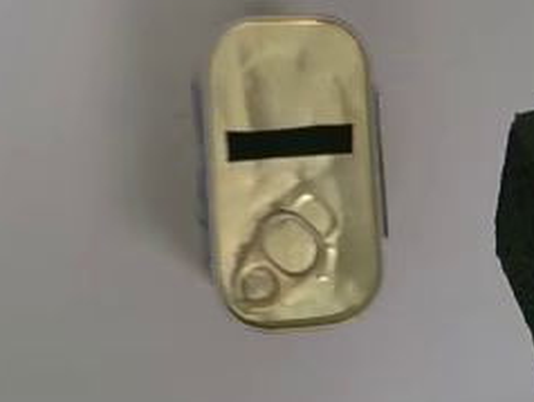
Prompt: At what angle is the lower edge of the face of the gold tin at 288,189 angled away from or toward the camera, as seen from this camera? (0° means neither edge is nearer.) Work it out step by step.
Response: Normal (right, down, forward): [0.19, 0.08, -0.98]
Result: Away from the camera by 4 degrees

